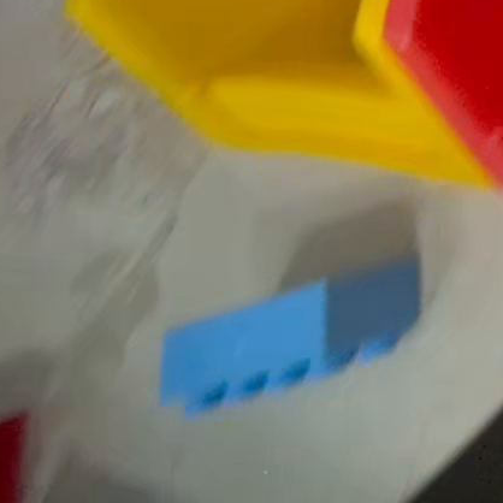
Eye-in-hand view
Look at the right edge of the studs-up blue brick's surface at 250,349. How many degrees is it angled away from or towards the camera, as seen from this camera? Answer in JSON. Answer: {"direction": "towards", "degrees": 53}
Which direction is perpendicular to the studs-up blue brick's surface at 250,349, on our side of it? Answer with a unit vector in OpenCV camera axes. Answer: [-0.81, 0.02, -0.59]
